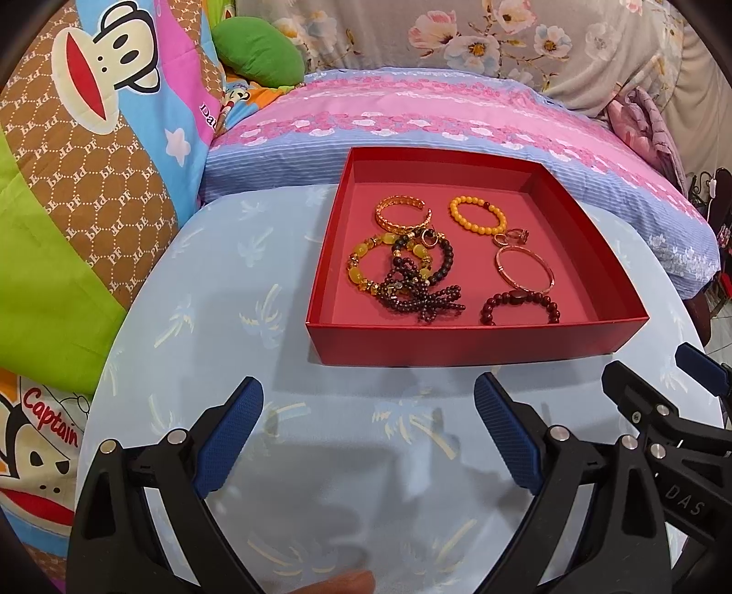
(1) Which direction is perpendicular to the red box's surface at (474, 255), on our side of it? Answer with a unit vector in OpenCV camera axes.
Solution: (-0.04, -0.62, -0.79)
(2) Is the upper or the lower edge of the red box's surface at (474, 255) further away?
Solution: Upper.
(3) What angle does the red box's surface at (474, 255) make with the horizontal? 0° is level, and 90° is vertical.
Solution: 0°.
